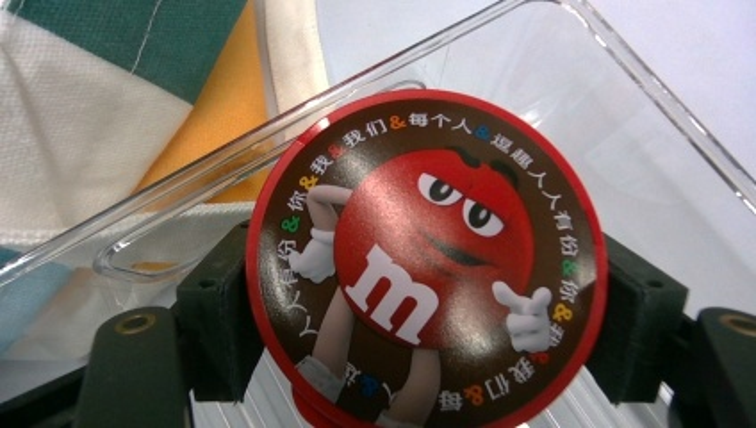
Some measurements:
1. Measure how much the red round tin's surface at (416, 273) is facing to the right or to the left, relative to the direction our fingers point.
1 degree to the left.
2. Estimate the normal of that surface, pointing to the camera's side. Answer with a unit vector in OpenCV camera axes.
(-0.01, -0.24, -0.97)
